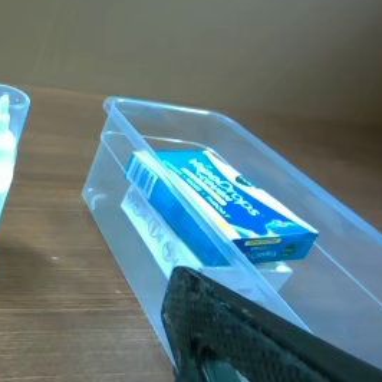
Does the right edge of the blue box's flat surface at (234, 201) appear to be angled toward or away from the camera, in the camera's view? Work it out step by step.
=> Normal (right, down, forward): [0.40, -0.78, -0.47]
Result: away
